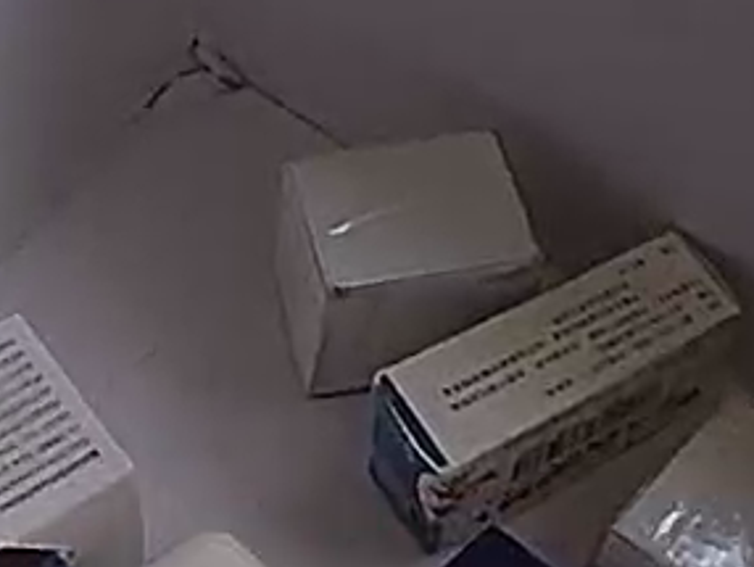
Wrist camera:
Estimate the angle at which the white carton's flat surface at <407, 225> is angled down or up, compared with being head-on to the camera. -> Up by 36 degrees
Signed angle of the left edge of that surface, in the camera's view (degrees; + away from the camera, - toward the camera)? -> -8
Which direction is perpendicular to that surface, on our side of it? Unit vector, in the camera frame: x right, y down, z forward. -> [0.10, -0.55, -0.83]
